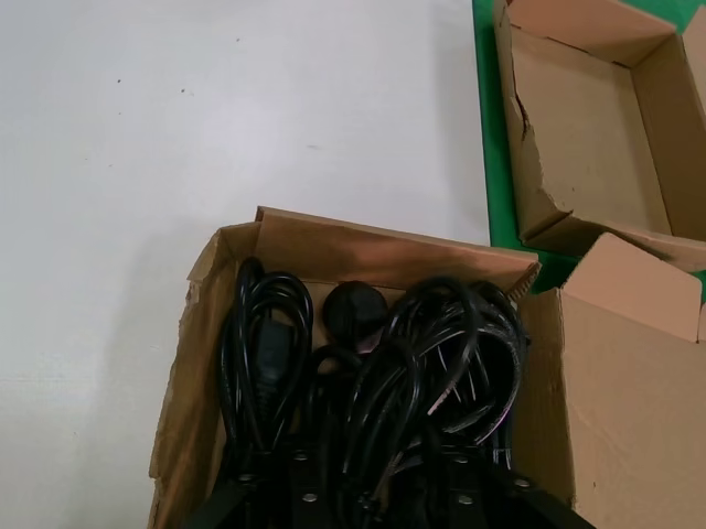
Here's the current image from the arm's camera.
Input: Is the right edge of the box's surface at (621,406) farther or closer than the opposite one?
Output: farther
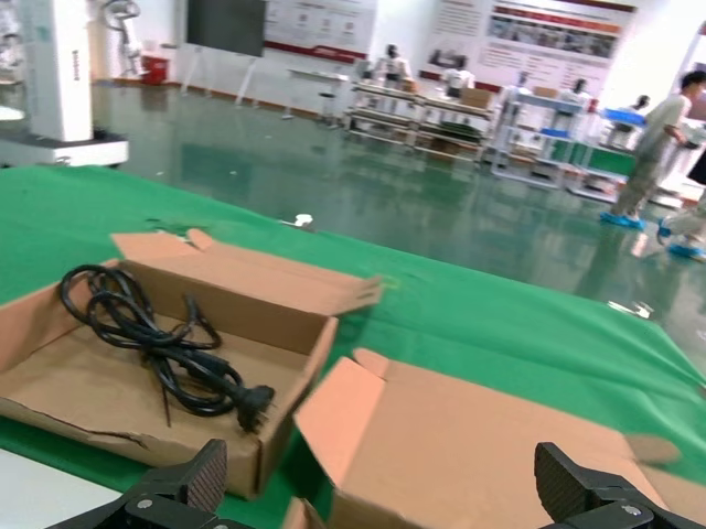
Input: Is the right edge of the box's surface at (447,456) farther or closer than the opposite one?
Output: farther
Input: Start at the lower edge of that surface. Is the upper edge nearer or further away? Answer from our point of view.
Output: further away
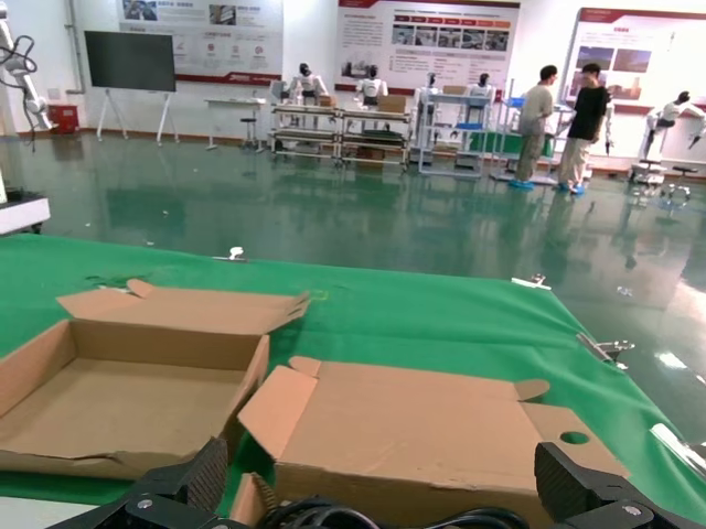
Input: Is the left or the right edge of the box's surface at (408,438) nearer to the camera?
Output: left
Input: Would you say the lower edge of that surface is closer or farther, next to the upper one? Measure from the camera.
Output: closer
